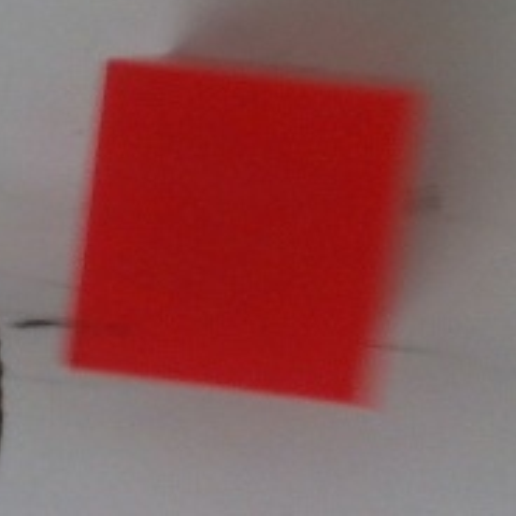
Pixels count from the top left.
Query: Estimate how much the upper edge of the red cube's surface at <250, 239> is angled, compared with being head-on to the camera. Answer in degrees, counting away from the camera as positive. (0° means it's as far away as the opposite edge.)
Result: -12
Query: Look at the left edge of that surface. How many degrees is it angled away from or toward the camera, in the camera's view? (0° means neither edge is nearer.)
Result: away from the camera by 7°
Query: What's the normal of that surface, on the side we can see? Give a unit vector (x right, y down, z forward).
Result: x=-0.11, y=0.23, z=-0.97
